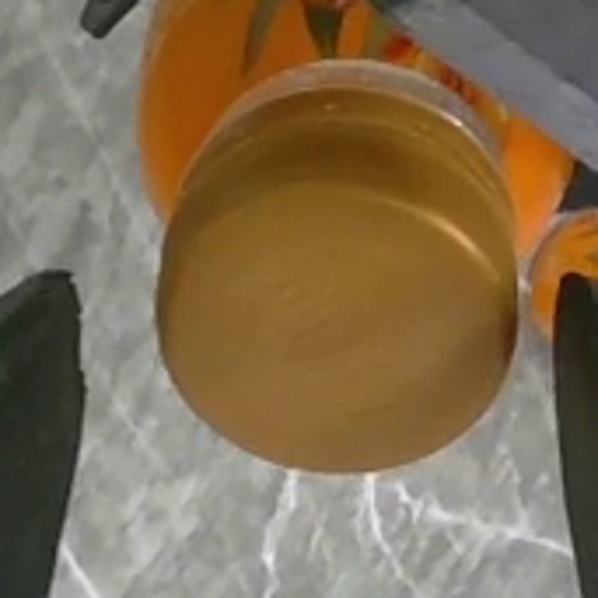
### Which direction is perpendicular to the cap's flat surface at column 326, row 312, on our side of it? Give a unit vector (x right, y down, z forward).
x=-0.06, y=0.52, z=-0.85

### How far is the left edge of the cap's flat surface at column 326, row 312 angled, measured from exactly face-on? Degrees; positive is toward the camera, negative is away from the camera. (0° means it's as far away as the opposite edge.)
-3

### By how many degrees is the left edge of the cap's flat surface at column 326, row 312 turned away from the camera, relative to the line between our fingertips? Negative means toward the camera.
0

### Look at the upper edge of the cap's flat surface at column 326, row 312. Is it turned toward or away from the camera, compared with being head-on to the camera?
Toward the camera

